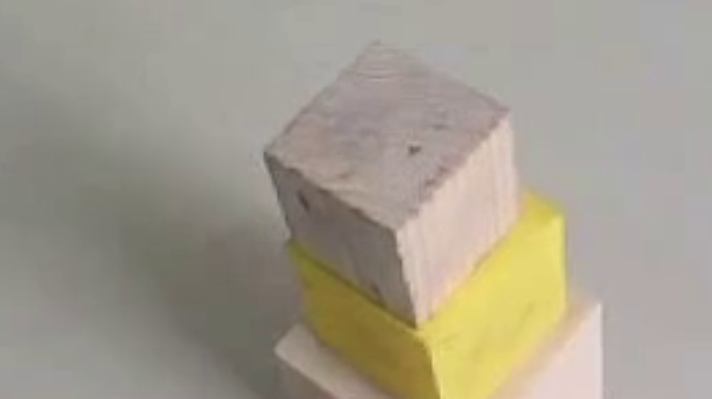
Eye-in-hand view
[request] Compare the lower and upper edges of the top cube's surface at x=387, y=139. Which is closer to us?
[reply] Lower.
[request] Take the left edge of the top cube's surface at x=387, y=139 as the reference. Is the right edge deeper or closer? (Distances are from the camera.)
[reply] Closer.
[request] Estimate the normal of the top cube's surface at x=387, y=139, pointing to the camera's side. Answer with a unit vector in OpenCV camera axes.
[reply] [-0.17, -0.57, -0.80]
